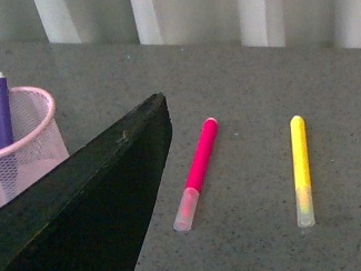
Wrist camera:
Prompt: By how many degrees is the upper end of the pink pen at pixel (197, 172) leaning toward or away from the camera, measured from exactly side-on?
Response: 41° away

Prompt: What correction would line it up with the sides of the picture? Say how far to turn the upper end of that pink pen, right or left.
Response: turn it 16° left

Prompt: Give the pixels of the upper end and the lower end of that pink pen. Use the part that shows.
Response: (212, 118) and (180, 231)

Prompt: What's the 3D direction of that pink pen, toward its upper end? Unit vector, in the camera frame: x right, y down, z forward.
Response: [0.23, -0.69, 0.69]

